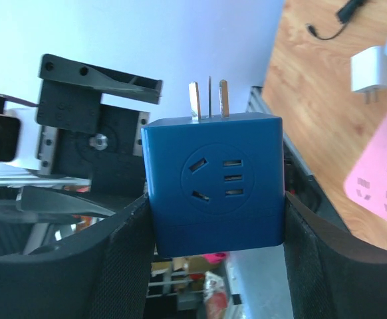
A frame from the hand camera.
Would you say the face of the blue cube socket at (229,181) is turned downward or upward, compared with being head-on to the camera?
downward
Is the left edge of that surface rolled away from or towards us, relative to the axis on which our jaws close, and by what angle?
towards us by 4 degrees
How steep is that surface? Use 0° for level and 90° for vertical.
78 degrees
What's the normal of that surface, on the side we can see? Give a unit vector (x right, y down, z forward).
x=-0.07, y=0.18, z=-0.98
